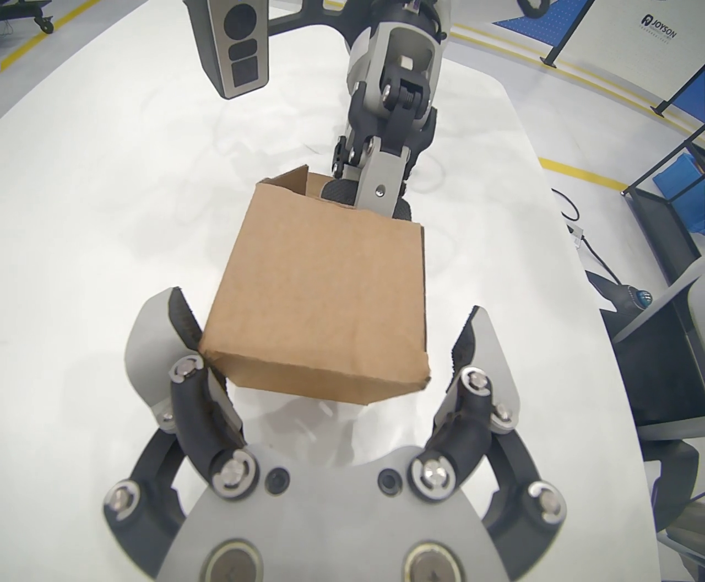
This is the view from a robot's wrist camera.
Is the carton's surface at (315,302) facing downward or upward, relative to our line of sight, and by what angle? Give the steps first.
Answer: Normal (right, down, forward): (0.26, -0.46, -0.85)
Result: up by 25°
